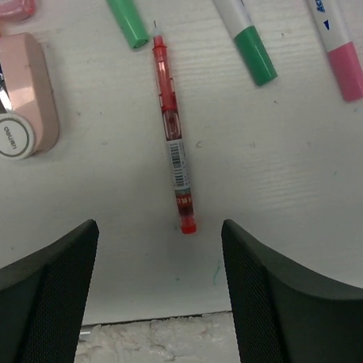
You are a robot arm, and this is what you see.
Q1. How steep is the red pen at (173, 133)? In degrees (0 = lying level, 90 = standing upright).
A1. 1 deg

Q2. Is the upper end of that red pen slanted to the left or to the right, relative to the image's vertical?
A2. to the left

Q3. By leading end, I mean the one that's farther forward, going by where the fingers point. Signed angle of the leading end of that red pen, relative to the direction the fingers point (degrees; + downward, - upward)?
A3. -52

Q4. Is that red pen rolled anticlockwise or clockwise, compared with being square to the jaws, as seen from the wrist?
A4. anticlockwise

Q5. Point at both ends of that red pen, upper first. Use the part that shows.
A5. (155, 22) and (190, 233)

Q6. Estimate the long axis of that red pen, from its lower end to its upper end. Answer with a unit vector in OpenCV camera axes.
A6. (-0.16, -0.98, -0.15)

